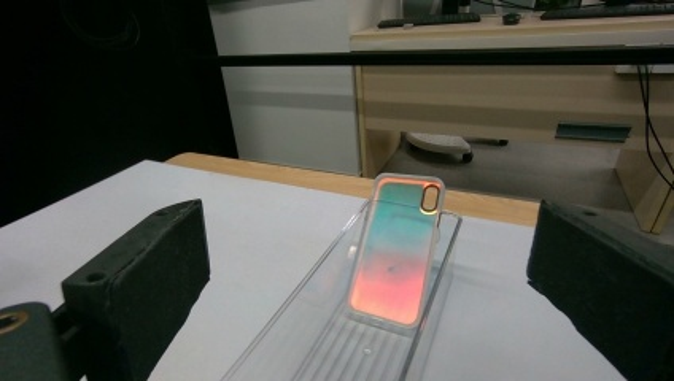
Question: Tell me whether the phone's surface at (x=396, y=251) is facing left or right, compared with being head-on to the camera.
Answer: Left.

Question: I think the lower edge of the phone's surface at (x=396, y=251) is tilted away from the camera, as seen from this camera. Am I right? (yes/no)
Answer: No.

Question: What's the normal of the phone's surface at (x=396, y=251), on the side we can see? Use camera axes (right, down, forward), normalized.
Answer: x=-0.29, y=-0.46, z=-0.84

